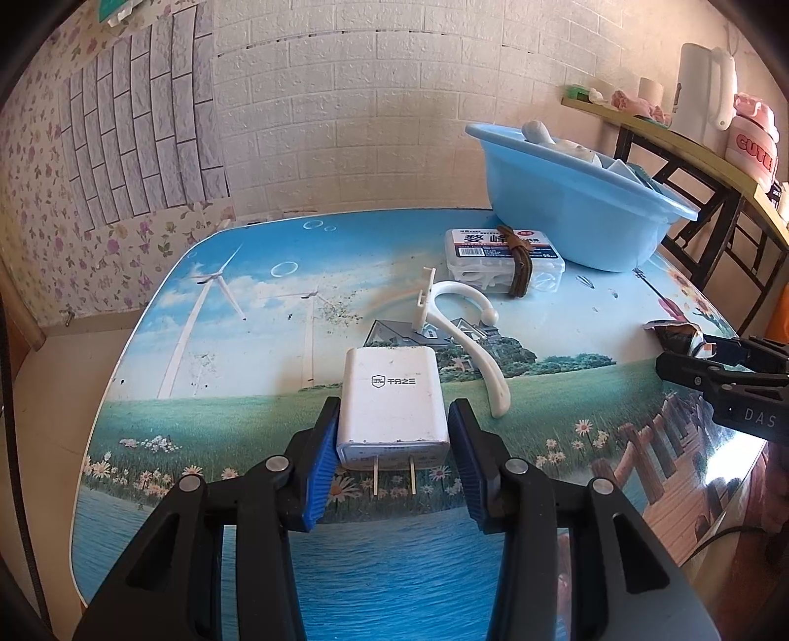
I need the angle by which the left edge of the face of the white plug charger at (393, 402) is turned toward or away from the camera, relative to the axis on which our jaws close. toward by 2°
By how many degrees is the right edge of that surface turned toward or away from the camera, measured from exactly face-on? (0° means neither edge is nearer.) away by 3°
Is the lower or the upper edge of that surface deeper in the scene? upper
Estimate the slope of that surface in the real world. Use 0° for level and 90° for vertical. 6°
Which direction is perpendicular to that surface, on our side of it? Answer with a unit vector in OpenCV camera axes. [0.04, -0.69, -0.73]
